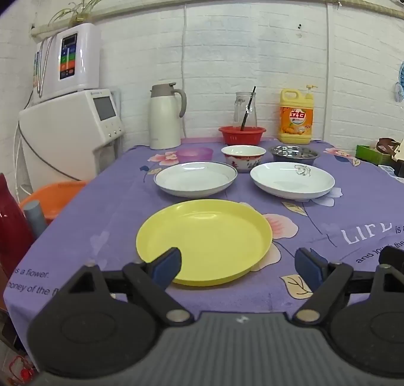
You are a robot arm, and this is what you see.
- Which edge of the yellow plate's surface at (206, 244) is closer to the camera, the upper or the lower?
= the lower edge
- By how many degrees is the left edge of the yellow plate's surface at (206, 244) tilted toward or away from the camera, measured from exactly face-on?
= 6 deg away from the camera
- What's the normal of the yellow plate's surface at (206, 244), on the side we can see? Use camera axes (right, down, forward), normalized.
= x=-0.06, y=-0.91, z=-0.42
